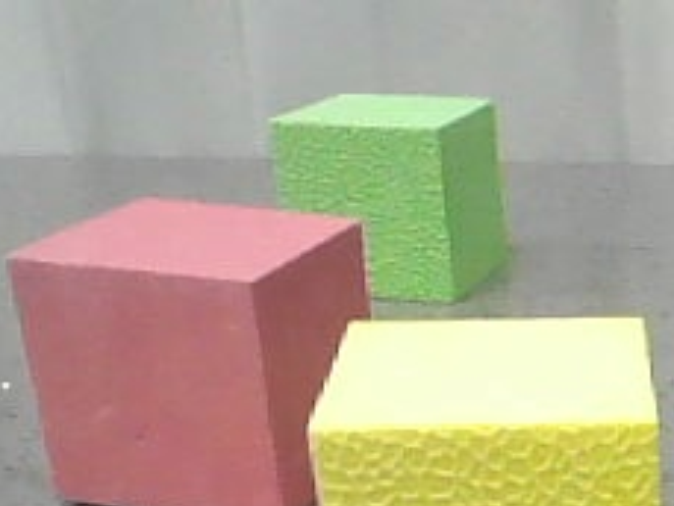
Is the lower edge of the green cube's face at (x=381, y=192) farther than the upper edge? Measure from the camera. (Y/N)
Y
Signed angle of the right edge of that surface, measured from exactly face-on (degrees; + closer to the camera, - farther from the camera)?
22
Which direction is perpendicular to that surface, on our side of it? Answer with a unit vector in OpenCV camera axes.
x=-0.39, y=0.25, z=-0.89
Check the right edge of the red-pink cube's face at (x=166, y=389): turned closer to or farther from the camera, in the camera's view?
closer to the camera
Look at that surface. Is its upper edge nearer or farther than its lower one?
nearer
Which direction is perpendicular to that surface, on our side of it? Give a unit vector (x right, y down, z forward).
x=-0.43, y=0.24, z=-0.87
